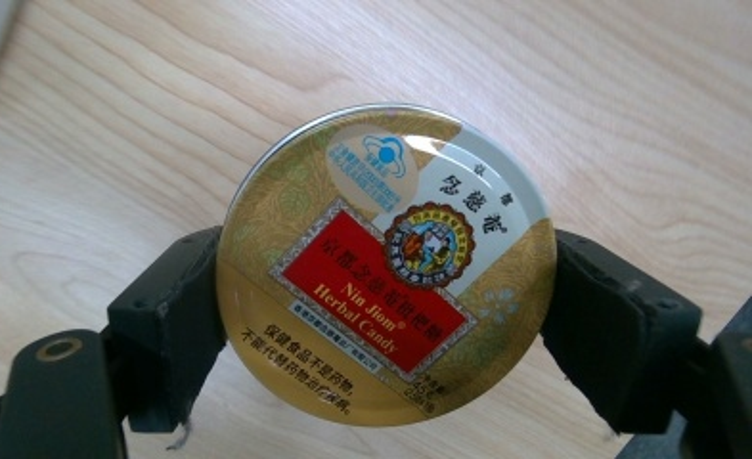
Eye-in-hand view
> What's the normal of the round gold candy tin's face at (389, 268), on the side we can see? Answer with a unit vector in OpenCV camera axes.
(0.12, 0.27, -0.95)
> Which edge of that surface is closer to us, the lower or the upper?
upper
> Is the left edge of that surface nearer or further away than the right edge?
nearer
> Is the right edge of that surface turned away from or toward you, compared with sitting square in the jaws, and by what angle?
3° away
